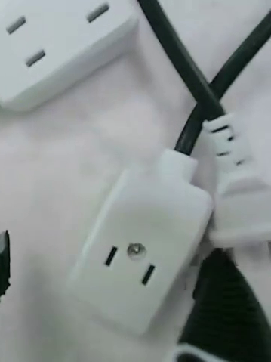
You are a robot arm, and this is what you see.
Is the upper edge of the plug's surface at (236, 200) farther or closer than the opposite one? Closer
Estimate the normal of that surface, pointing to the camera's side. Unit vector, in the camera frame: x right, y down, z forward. x=0.01, y=0.21, z=-0.98
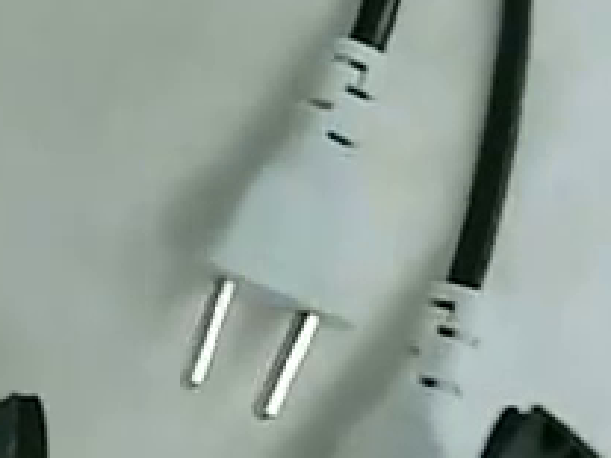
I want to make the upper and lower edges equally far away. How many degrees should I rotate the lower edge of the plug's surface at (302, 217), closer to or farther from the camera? Turn it farther from the camera by 2°
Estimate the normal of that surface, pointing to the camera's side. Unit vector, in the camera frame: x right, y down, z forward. x=0.07, y=-0.02, z=-1.00
